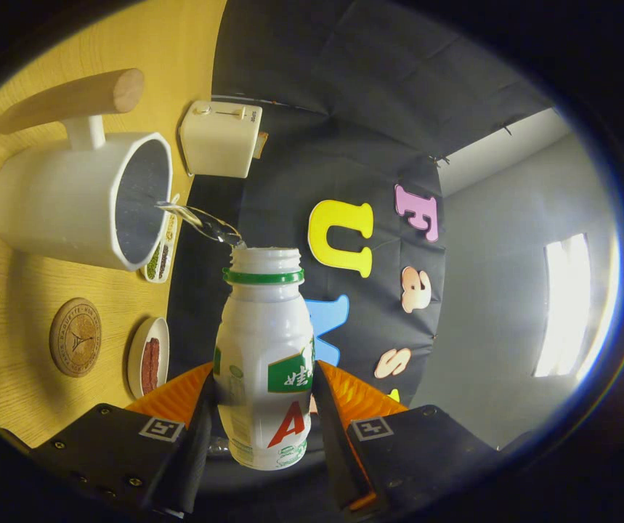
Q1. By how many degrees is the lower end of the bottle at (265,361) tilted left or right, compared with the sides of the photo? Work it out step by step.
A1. Ends: lower (269,470); upper (263,248)
Result: 1° right.

